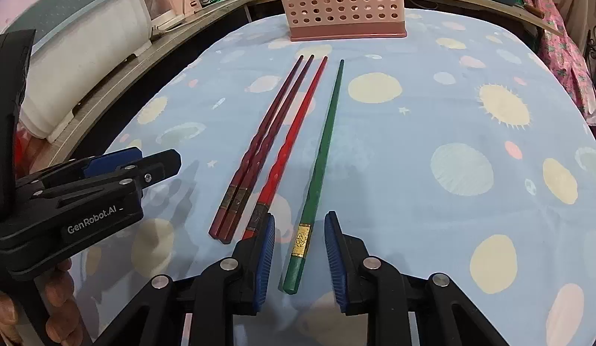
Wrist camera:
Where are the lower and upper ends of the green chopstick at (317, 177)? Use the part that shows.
(288, 293) and (342, 59)

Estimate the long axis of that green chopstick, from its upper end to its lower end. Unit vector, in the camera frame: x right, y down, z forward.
(-0.23, 0.79, -0.57)

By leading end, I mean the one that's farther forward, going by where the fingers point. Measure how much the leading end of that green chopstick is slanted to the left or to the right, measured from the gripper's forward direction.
right by 17 deg

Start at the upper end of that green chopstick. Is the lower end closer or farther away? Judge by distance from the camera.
closer

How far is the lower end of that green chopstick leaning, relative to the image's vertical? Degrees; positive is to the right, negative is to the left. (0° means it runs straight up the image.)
-13

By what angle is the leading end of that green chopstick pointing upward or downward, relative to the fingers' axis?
up by 37 deg

